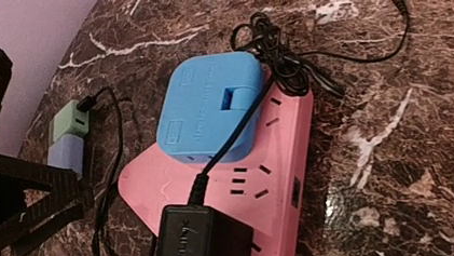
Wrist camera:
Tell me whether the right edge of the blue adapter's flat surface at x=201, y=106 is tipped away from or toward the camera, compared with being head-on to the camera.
toward the camera
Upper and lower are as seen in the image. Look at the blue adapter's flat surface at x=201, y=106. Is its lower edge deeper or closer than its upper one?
closer
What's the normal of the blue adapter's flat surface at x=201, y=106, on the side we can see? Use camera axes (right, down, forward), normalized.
(-0.38, -0.42, -0.82)
